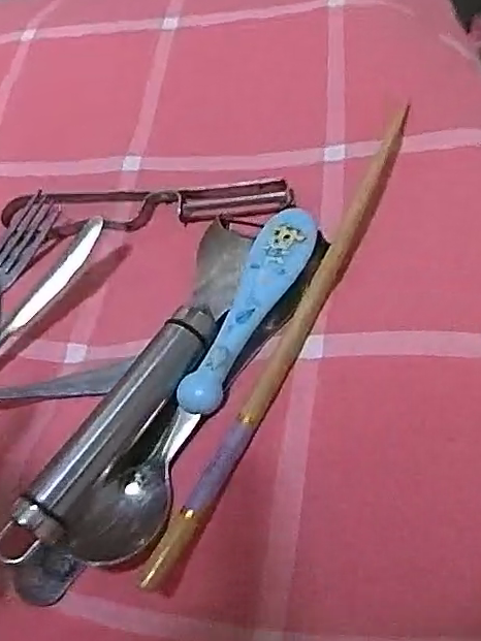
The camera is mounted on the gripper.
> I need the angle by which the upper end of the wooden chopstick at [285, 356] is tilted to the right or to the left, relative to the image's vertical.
29 deg right
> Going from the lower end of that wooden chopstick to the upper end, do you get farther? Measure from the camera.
Yep
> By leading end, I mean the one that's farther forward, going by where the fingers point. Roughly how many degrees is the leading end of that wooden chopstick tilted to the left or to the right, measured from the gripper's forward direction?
30 deg right
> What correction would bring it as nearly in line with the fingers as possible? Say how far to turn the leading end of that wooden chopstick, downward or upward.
Turn it 27 deg down
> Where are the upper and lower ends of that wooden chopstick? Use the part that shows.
[409, 106] and [144, 590]
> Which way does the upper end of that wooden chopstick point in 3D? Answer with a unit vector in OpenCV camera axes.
x=0.47, y=-0.79, z=0.39
